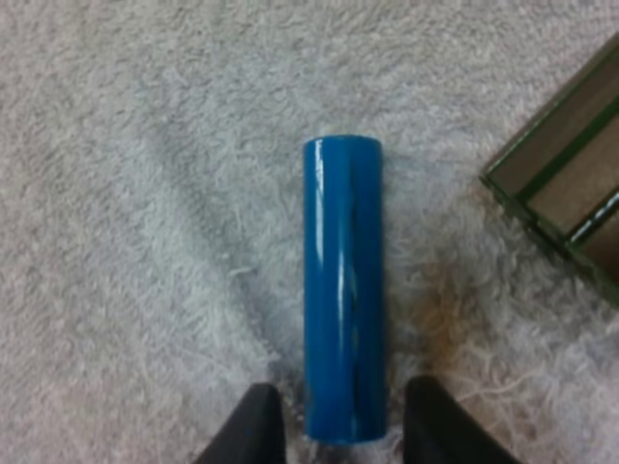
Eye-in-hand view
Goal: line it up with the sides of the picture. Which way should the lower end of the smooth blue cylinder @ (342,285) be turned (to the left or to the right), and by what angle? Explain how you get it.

Ends: lower (347,443); upper (338,135)
Result: Turn it 2° to the left.

